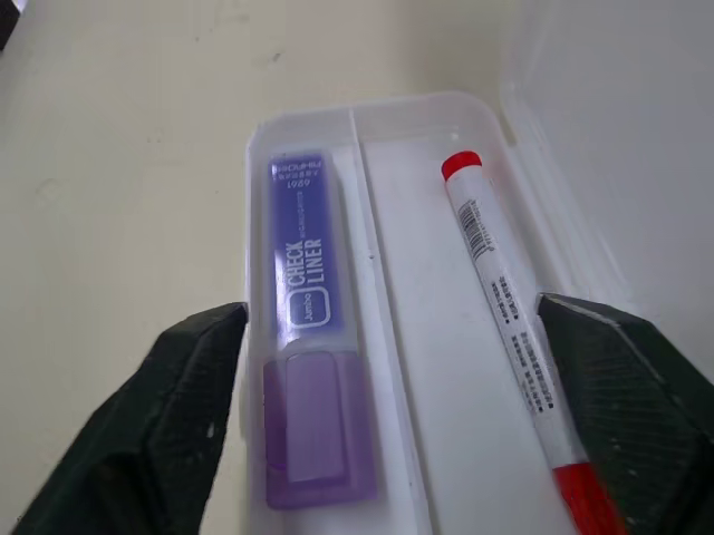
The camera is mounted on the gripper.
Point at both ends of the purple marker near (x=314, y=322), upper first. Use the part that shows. (x=304, y=154) and (x=324, y=505)
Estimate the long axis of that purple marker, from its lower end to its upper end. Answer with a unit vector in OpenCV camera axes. [-0.10, -0.87, 0.48]
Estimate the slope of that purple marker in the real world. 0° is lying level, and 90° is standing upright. 3 degrees
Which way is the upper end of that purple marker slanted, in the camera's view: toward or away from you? away from me
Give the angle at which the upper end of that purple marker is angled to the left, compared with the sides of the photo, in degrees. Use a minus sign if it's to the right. 3
